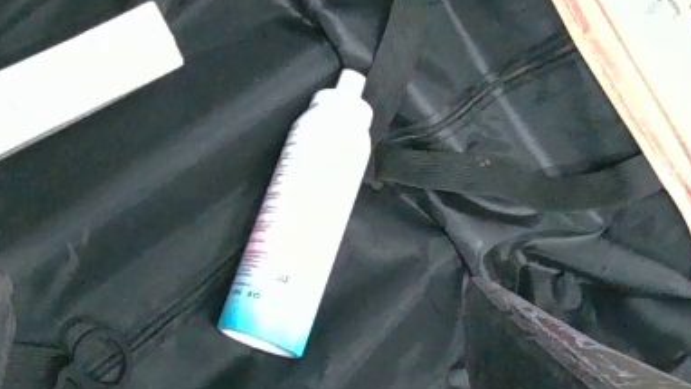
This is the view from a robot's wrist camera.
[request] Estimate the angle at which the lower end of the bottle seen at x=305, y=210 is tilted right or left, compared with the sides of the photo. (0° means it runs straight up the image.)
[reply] 20 deg left
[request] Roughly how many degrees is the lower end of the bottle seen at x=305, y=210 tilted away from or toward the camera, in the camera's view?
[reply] 23 deg toward
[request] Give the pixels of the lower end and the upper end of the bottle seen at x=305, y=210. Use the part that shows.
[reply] x=256, y=348 and x=355, y=71
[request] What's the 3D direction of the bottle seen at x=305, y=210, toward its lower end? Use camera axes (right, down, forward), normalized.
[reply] [-0.29, 0.87, -0.40]
